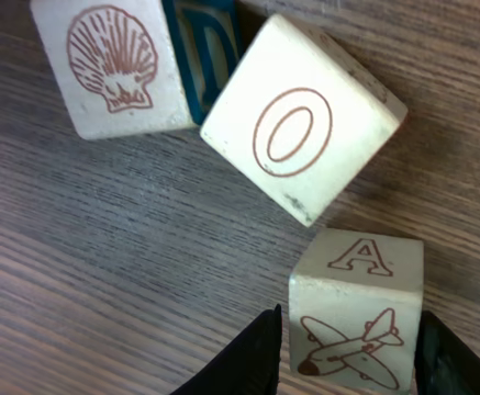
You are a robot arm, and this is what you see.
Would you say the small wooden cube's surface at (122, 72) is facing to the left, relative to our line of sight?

Yes.

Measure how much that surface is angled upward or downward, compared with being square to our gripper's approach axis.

5 degrees upward.

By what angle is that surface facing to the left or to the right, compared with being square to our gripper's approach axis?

11 degrees to the left.

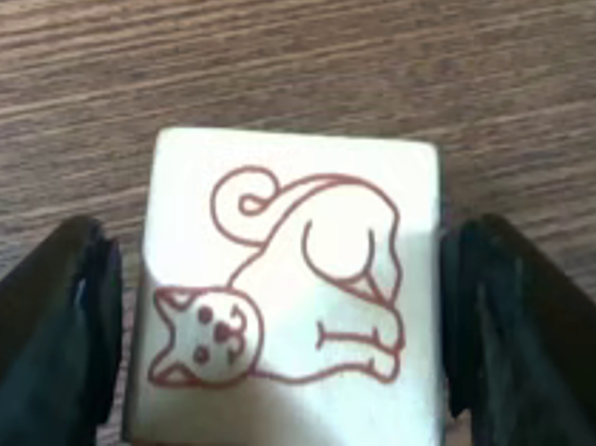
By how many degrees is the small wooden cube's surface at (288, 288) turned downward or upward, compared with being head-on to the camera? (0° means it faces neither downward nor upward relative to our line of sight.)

9 degrees upward.

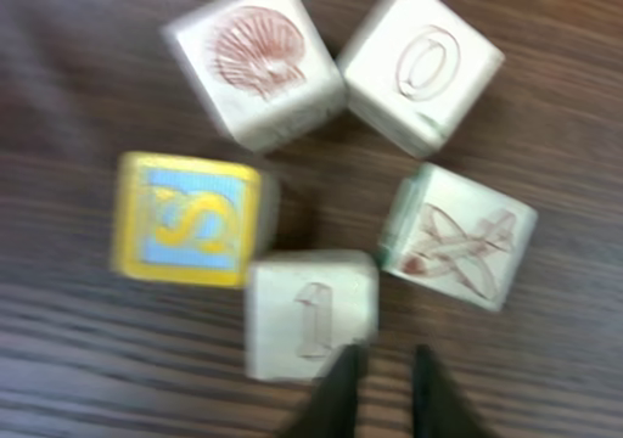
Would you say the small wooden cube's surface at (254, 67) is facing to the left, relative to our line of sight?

Yes.

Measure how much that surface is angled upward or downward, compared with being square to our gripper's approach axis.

22 degrees upward.

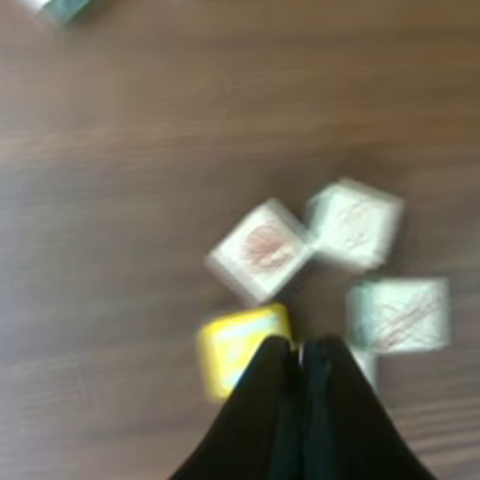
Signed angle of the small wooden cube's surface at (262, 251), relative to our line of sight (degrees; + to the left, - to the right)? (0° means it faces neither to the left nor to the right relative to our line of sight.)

-3

